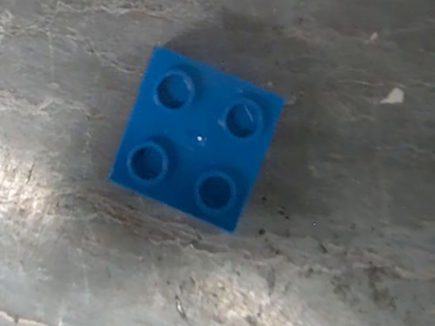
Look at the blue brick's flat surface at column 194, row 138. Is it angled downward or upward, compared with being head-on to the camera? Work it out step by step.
Normal (right, down, forward): [0.04, 0.20, -0.98]
Result: Down
